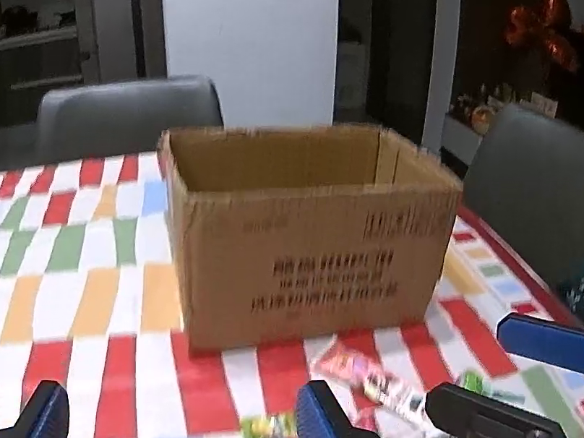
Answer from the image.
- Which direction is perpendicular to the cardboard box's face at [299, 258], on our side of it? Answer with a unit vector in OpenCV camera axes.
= [0.29, 0.50, -0.82]
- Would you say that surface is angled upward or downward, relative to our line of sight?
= down
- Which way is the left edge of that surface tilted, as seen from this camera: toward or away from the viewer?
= toward
